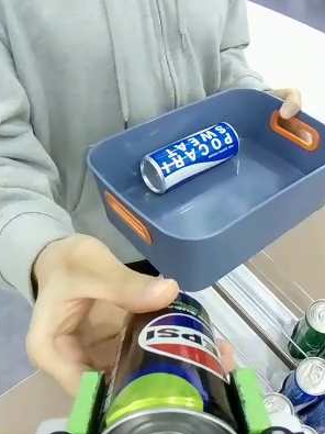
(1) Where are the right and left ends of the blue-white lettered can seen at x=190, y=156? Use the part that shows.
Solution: x=237, y=133 and x=143, y=180
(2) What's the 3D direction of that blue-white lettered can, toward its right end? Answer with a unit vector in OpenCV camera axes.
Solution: [0.81, -0.47, 0.35]
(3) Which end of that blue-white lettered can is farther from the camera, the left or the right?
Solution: The right end.
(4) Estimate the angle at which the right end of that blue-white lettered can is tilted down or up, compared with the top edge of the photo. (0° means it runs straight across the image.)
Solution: 27° up.
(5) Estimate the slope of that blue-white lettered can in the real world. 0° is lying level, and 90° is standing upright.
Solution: 1°.
